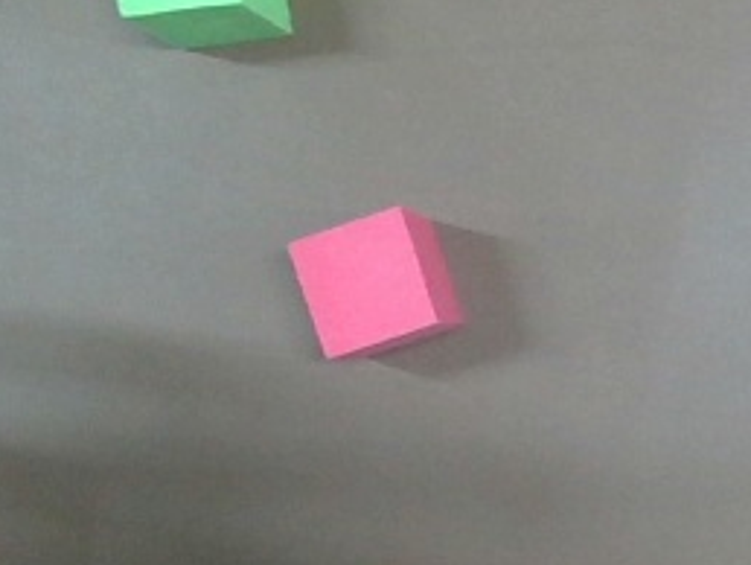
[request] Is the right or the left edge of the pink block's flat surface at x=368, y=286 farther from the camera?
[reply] The left edge
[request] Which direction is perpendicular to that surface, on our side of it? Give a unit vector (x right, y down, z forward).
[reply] x=-0.33, y=-0.06, z=-0.94
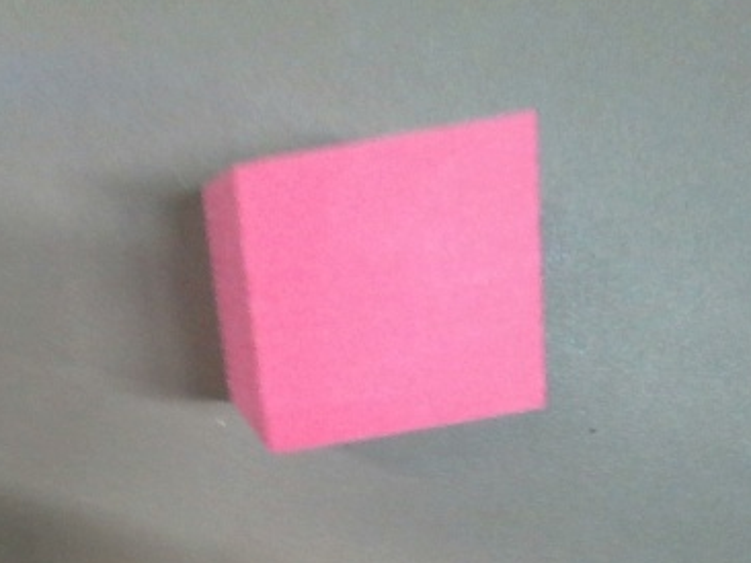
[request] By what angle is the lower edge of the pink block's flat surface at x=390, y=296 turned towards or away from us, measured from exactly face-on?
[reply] Away from us by 3 degrees
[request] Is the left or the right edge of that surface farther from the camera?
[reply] The right edge
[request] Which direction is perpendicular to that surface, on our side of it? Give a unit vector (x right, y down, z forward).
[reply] x=0.26, y=0.03, z=-0.96
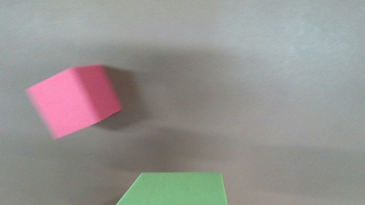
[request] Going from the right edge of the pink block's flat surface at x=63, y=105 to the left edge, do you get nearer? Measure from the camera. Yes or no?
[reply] No
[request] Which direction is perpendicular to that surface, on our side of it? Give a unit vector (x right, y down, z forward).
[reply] x=-0.21, y=0.18, z=-0.96
